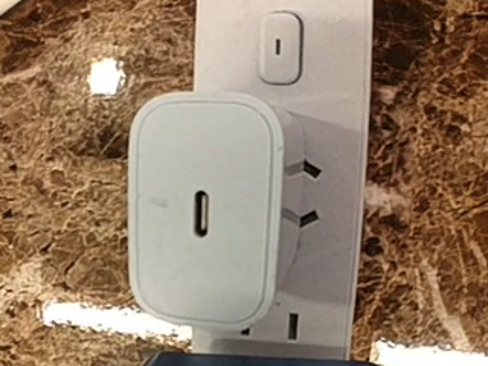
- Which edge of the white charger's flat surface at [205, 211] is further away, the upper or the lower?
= The lower edge
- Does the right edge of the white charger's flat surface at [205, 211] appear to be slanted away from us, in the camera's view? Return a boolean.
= False
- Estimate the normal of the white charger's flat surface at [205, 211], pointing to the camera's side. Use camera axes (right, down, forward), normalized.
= [-0.18, 0.09, -0.98]
